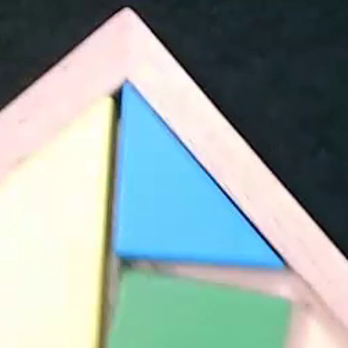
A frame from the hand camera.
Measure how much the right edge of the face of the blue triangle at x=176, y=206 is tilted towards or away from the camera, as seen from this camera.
4° towards the camera
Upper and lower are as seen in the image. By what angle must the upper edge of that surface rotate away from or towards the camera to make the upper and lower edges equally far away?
turn it 6° towards the camera
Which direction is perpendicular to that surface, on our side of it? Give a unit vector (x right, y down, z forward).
x=-0.08, y=-0.15, z=-0.99
